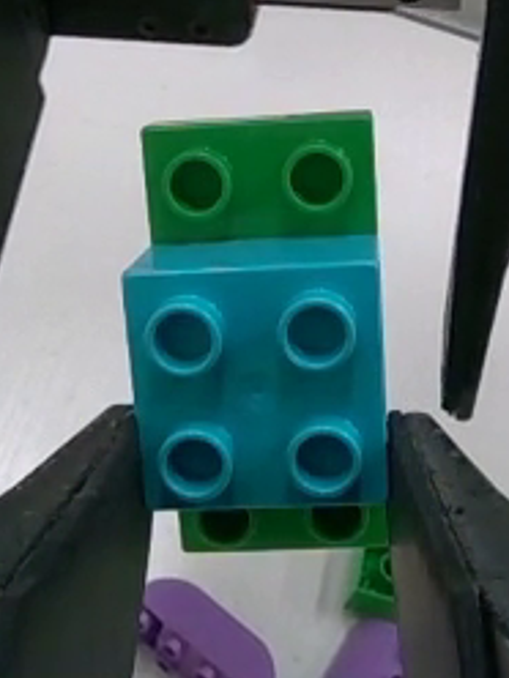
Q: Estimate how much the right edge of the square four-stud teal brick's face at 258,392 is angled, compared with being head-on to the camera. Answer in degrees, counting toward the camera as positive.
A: 5
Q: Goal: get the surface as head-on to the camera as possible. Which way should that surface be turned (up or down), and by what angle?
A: turn it up by 18 degrees
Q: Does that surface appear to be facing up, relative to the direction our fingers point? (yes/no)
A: yes
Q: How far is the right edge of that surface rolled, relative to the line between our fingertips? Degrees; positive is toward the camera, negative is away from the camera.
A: 3
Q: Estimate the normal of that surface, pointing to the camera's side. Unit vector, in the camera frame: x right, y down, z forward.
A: x=-0.09, y=0.26, z=-0.96
